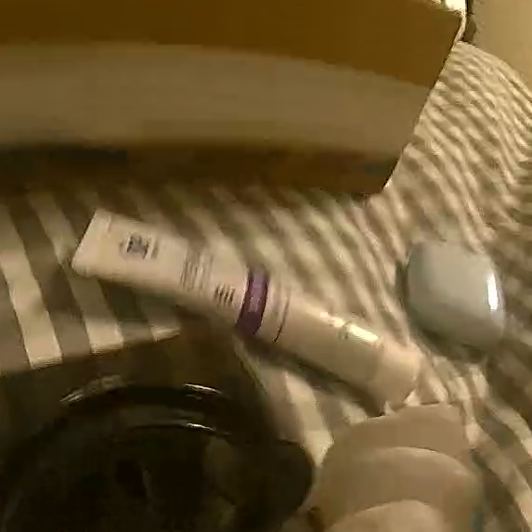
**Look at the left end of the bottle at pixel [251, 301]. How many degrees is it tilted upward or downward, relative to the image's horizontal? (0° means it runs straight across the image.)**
26° upward.

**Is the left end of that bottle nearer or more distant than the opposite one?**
Nearer.

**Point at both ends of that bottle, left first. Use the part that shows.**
[81, 231] and [412, 390]

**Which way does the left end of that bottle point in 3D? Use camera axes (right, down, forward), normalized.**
[-0.90, -0.41, -0.14]

